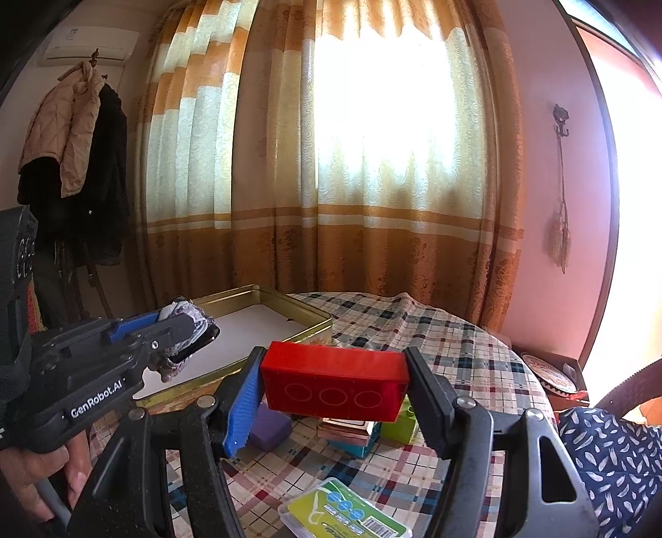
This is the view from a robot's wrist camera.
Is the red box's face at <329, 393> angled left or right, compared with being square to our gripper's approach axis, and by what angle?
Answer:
8° left.
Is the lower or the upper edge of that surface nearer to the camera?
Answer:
Upper.
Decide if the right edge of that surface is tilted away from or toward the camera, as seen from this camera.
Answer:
Toward.
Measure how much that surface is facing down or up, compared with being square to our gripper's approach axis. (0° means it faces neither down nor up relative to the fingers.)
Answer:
4° down.
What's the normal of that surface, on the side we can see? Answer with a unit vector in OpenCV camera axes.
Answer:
[-0.14, 0.26, -0.96]
